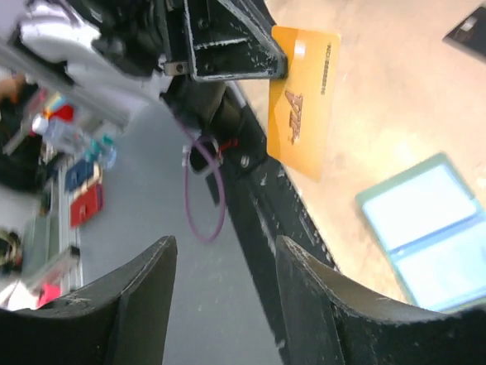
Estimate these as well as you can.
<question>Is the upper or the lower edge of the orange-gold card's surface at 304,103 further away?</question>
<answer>lower</answer>
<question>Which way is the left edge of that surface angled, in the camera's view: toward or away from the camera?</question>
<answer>away</answer>
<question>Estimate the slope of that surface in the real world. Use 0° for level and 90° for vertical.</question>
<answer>45 deg</answer>
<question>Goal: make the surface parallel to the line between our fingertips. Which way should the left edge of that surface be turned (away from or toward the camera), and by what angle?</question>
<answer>turn it 56 deg toward the camera</answer>
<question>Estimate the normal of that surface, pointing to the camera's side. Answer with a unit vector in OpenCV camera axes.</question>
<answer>x=-0.81, y=0.31, z=-0.50</answer>
